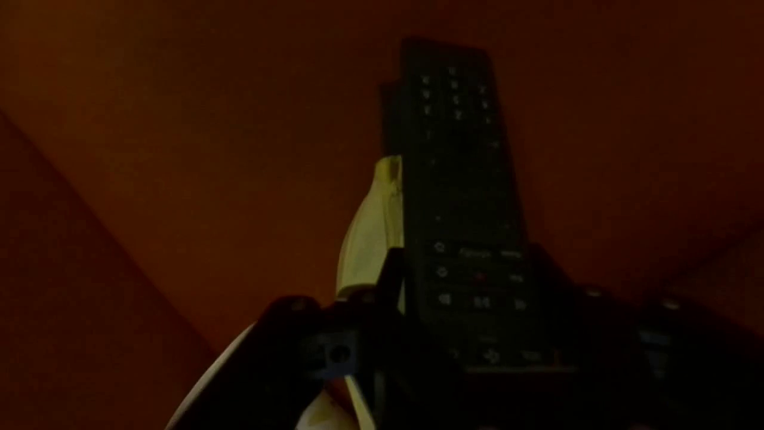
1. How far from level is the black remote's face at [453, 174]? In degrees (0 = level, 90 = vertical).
44°.
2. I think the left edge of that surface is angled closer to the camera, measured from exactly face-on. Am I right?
Yes.
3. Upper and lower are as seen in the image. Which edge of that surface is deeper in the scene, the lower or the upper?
Upper.
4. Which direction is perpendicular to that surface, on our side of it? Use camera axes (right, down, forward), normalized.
(0.11, -0.47, -0.88)
